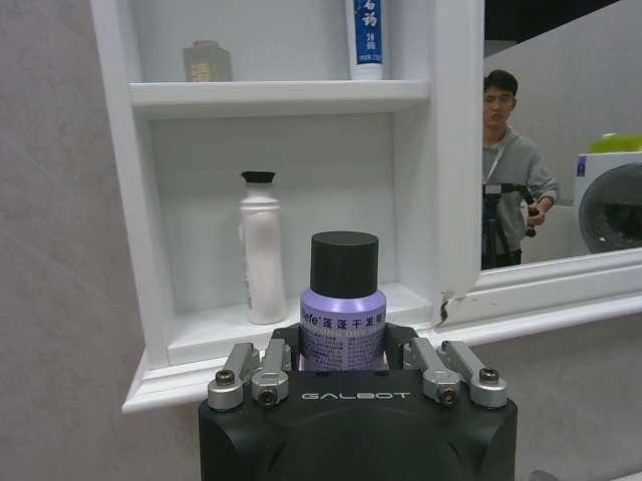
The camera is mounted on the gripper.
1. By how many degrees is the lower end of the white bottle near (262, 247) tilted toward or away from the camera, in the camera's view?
8 degrees away.
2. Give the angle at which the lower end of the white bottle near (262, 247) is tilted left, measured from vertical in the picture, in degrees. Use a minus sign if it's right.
-3
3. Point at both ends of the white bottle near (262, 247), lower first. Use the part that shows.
(266, 323) and (258, 171)
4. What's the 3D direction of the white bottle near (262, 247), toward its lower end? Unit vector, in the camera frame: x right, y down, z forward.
(0.03, 0.99, 0.12)
